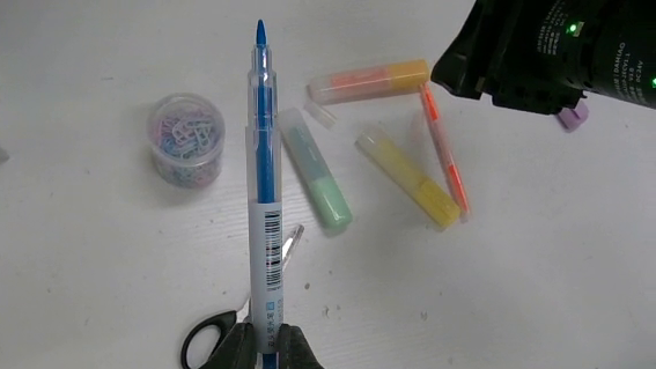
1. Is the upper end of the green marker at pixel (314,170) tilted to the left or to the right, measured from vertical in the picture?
Left.
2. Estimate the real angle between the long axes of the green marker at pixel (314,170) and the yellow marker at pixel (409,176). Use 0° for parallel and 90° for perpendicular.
19 degrees.
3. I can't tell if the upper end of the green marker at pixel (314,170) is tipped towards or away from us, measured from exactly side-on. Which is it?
Away.
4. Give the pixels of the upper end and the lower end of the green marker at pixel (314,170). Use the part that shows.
(283,110) and (343,227)
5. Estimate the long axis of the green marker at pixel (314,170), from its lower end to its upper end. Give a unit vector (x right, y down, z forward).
(-0.44, -0.85, 0.30)
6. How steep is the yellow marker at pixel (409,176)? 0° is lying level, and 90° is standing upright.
3 degrees.
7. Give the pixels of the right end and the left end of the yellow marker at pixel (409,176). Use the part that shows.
(454,221) and (363,131)
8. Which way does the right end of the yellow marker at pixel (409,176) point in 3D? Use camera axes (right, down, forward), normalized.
(0.70, 0.69, -0.15)
